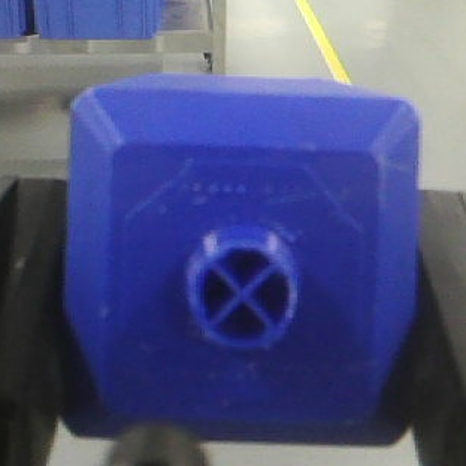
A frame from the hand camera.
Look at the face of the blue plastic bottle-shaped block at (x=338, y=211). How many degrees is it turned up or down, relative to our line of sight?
20 degrees down
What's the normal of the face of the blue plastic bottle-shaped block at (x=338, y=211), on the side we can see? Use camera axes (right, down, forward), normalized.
[0.02, 0.37, -0.93]
